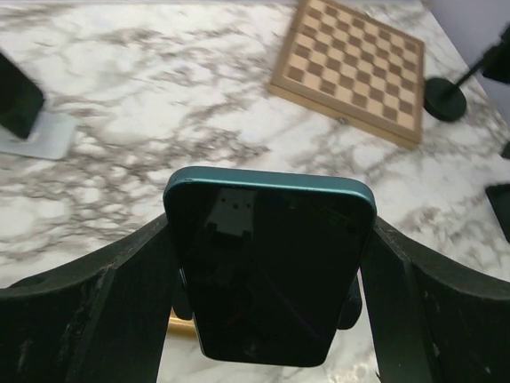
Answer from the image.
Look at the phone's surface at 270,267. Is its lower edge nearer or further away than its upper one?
Further away
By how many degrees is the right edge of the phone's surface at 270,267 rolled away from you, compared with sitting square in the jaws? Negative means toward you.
-2
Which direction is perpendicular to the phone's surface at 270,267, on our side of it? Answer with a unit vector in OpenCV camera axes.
[-0.10, 0.64, -0.76]
